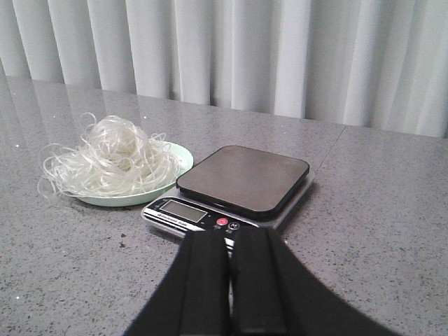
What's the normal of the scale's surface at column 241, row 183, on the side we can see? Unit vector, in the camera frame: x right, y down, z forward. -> [-0.02, -0.89, -0.46]
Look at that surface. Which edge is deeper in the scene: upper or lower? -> upper
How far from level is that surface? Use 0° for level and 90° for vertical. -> 1 degree
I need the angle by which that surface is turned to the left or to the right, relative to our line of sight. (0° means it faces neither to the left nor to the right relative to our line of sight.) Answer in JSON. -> {"direction": "none", "degrees": 0}
